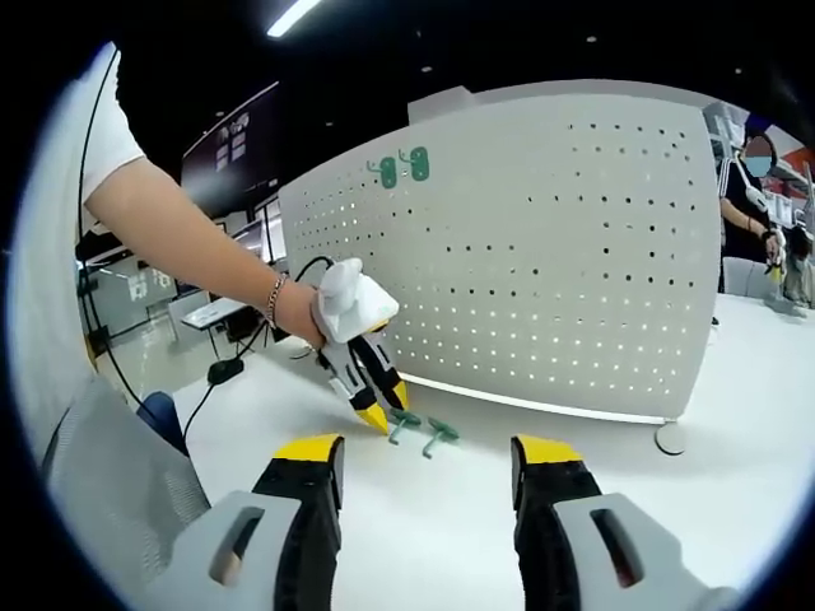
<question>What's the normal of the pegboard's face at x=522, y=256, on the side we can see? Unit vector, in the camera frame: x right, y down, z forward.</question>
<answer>x=-0.58, y=0.30, z=-0.76</answer>
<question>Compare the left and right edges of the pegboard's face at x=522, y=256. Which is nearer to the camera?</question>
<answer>The right edge.</answer>
